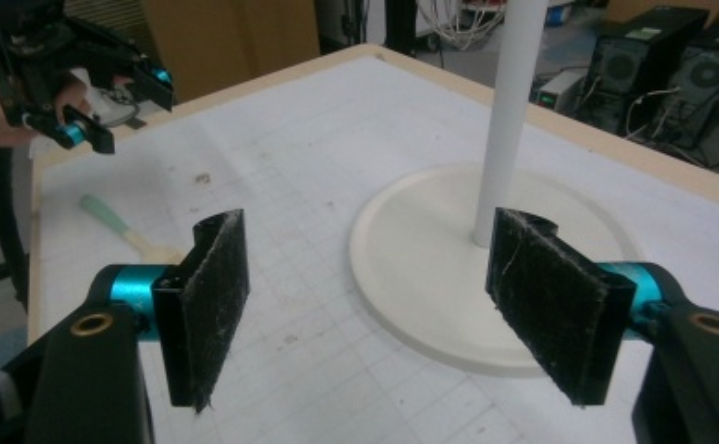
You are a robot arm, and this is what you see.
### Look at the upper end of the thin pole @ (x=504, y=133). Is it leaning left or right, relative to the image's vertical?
Right.

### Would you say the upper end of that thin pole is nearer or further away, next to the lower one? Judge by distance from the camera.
Nearer.

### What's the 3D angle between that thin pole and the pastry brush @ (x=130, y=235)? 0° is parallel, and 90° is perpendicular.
89°.

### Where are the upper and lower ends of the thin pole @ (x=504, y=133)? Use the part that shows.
(x=531, y=0) and (x=481, y=247)

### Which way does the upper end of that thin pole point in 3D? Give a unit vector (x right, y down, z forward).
x=-0.05, y=-0.76, z=-0.65

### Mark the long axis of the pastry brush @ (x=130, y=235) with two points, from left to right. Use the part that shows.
(x=82, y=198) and (x=174, y=268)

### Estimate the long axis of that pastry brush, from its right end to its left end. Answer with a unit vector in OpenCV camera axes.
x=-0.80, y=-0.35, z=0.49

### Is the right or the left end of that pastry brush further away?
Left.

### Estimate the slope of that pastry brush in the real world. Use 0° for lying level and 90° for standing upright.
0°.

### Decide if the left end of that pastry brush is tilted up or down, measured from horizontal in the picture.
Up.

